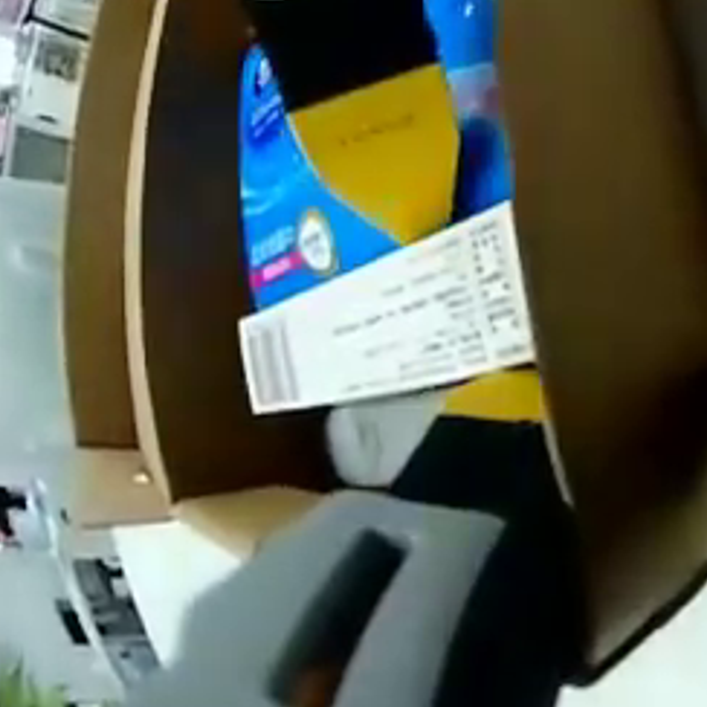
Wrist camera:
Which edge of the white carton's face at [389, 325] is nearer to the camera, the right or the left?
Right
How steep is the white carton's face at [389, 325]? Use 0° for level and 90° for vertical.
2 degrees
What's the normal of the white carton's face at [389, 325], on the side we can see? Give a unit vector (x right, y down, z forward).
x=-0.80, y=0.10, z=-0.59
